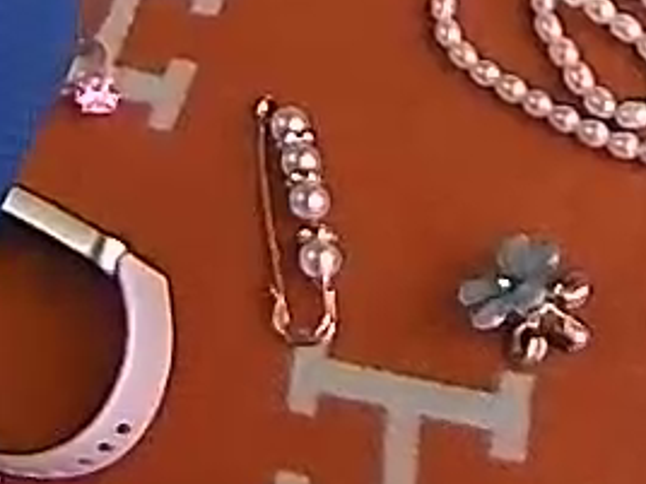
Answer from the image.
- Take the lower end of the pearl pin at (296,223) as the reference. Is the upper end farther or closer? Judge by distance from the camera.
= farther
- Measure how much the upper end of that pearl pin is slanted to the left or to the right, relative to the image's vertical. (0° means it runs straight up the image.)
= to the left by 7°
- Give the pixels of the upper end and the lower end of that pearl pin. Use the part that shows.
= (281,96) and (314,348)
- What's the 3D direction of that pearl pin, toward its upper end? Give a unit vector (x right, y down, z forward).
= [-0.11, -0.94, 0.31]
